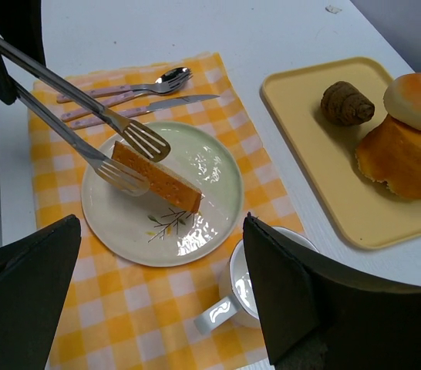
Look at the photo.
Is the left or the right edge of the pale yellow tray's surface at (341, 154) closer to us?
left
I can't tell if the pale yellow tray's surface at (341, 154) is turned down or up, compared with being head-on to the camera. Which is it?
up
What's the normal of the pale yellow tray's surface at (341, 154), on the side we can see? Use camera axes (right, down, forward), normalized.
[0.11, -0.46, -0.88]
